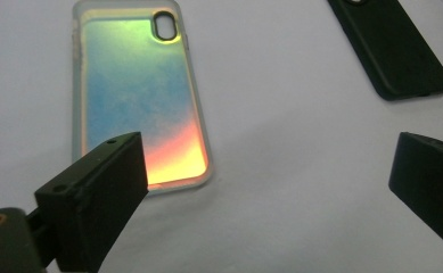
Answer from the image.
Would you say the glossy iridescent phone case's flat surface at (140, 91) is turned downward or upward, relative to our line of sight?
up
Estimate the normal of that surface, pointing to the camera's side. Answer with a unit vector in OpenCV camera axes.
(0.12, -0.41, -0.90)
